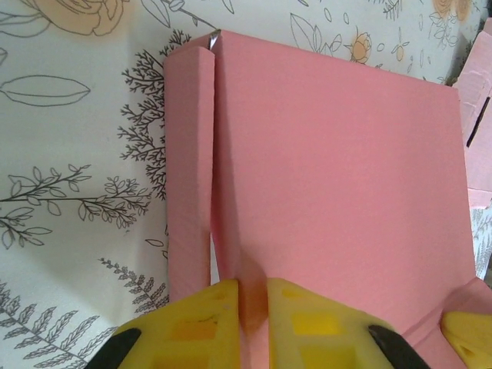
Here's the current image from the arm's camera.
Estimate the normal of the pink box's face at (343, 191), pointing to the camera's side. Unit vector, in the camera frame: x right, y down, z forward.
(0.59, 0.00, -0.81)
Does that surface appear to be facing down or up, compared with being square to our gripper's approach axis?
Up.
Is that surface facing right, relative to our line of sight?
Yes.
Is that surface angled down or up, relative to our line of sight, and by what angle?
Down by 1°.
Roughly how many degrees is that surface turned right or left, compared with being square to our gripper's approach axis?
Right by 40°.
